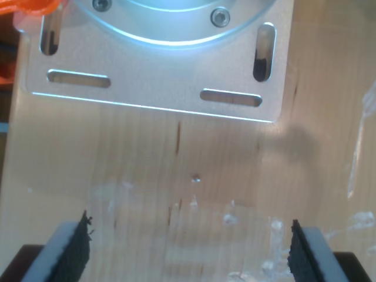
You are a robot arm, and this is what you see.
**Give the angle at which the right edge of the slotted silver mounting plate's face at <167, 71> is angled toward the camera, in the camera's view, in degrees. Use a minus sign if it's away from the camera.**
3

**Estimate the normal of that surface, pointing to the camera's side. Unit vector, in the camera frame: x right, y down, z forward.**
[0.00, 0.08, -1.00]

